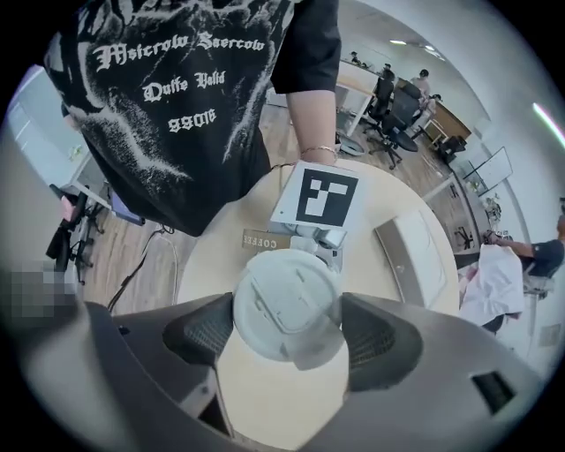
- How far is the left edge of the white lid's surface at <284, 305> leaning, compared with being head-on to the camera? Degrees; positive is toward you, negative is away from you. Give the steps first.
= Normal (right, down, forward): x=0.04, y=-0.26, z=-0.97
Result: 3
